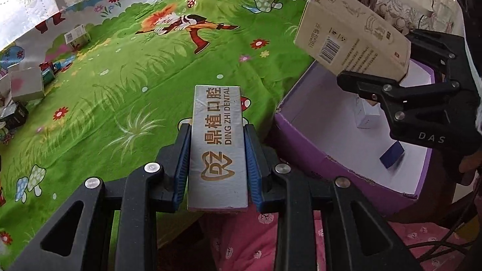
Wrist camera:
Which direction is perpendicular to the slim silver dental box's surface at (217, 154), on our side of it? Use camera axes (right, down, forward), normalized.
[0.10, -0.45, -0.89]

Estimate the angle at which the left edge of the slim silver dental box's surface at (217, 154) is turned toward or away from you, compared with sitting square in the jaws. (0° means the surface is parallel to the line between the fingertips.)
Away from me by 1 degree

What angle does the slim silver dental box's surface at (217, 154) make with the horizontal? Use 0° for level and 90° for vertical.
9 degrees

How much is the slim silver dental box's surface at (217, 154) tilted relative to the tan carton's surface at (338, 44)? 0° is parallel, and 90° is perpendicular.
85 degrees

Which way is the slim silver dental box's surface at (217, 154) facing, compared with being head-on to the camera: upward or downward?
Upward

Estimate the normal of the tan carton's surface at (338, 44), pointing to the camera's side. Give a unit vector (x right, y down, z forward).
[-0.67, 0.67, -0.31]

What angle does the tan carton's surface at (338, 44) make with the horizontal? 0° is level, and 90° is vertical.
88 degrees

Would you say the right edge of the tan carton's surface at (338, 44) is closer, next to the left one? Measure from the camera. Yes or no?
Yes

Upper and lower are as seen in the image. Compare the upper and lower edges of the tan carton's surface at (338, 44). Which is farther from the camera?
The lower edge

